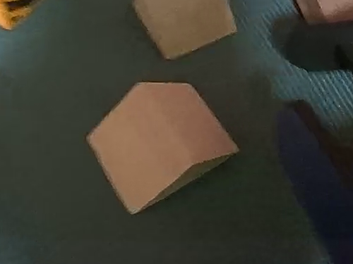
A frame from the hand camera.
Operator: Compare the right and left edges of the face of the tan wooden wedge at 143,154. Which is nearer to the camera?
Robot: right
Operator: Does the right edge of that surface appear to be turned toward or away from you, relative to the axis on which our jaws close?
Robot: toward
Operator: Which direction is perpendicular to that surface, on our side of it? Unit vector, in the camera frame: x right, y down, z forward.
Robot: [-0.56, 0.10, -0.82]
